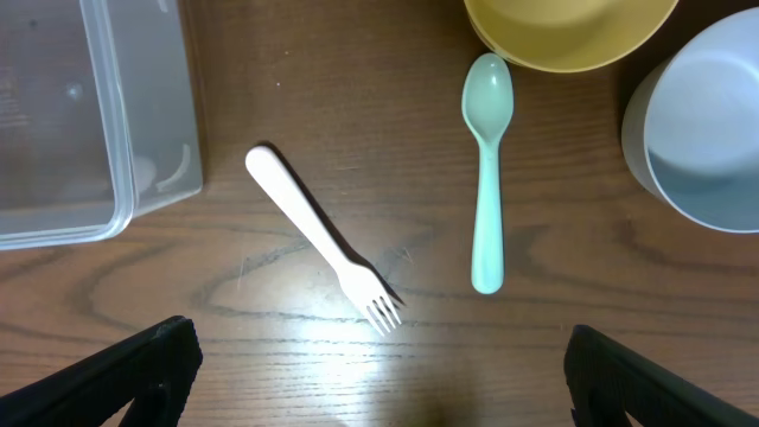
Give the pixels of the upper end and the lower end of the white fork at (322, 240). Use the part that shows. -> (250, 150) and (394, 328)
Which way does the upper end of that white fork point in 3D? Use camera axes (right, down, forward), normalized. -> [-0.61, -0.78, -0.13]
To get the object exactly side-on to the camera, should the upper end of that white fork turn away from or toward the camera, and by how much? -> Turn it away from the camera by 6°
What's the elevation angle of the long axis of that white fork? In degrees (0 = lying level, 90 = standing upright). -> 1°
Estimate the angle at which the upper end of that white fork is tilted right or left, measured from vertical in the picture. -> Left by 39°
